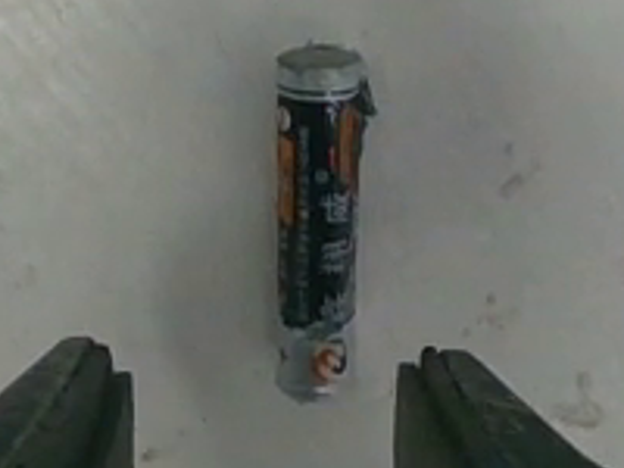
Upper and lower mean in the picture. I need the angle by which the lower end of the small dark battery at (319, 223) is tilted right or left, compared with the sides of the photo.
left by 1 degree

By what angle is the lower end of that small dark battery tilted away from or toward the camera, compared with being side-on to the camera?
away from the camera by 22 degrees

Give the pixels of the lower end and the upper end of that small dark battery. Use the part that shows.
(315, 401) and (324, 45)

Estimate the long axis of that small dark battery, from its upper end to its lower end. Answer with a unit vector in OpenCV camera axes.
x=-0.02, y=0.92, z=0.38

